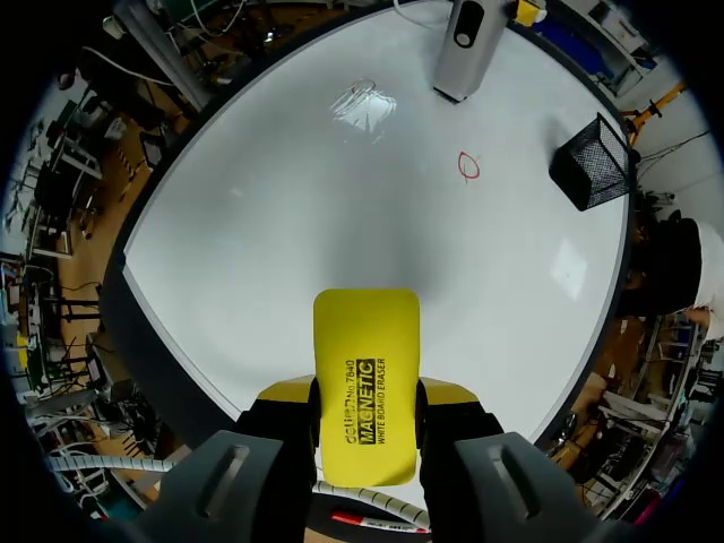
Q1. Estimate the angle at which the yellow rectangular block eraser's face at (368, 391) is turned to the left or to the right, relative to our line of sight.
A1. 0 deg.

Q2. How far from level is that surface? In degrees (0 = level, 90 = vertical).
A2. 8 deg.

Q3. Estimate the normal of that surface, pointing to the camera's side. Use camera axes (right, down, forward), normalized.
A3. [-0.02, -0.23, -0.97]

